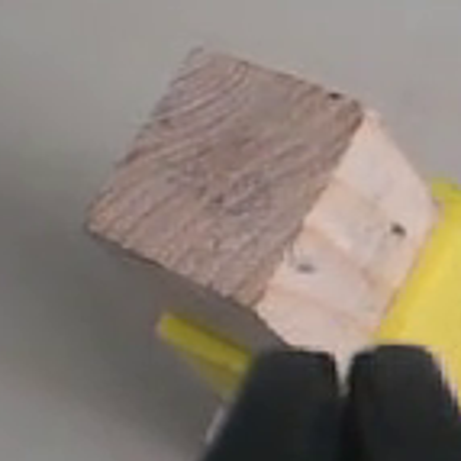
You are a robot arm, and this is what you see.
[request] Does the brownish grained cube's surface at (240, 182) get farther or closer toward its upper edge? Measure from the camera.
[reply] farther
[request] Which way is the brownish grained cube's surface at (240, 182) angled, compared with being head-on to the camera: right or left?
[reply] left
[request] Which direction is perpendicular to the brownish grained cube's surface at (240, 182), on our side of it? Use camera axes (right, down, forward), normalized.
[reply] x=-0.40, y=-0.45, z=-0.80
